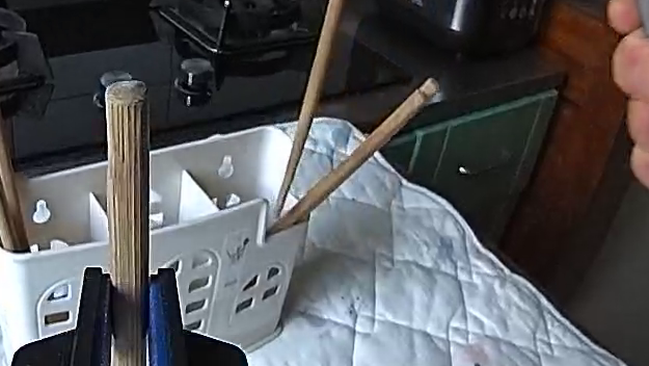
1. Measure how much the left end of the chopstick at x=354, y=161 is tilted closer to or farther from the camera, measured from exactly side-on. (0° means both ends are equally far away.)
36° farther
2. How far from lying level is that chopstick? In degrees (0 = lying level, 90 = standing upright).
61°
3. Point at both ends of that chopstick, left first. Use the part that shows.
x=268, y=237 and x=437, y=82
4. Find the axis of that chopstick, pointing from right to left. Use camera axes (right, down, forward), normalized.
[-0.59, 0.53, 0.61]
